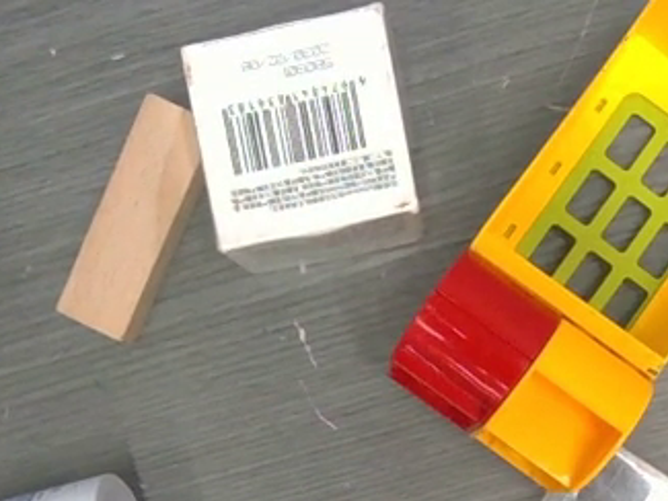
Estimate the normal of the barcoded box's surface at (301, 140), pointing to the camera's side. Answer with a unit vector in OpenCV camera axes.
(-0.11, -0.16, -0.98)
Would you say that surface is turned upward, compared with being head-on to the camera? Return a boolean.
true
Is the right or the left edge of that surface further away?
the left edge
